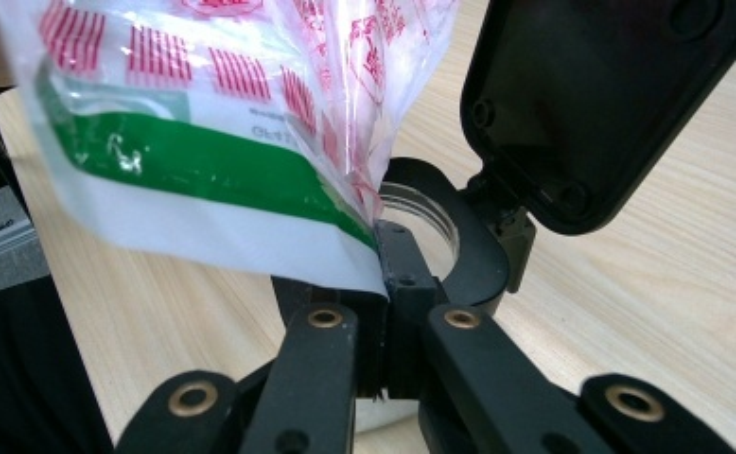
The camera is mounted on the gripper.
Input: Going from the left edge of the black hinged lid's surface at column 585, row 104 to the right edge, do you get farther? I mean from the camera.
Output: no
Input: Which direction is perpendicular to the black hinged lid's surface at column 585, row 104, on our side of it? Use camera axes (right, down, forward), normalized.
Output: x=-0.94, y=0.16, z=-0.31
